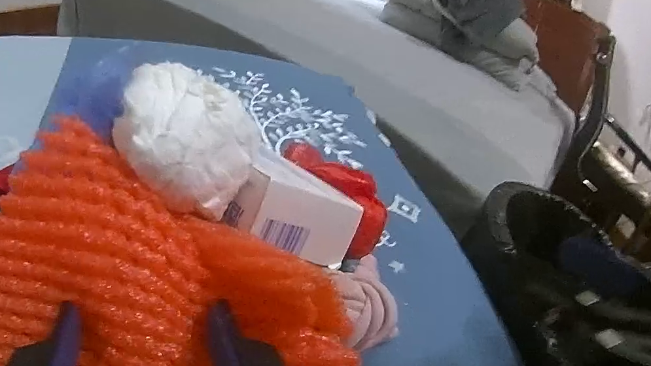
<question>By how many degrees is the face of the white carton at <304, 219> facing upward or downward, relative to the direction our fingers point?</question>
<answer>0°.</answer>
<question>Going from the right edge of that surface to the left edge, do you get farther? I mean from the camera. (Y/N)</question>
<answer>N</answer>
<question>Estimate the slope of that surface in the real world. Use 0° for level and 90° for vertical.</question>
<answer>64°.</answer>
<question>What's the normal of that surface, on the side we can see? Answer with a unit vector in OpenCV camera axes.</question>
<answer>[0.67, 0.21, -0.71]</answer>
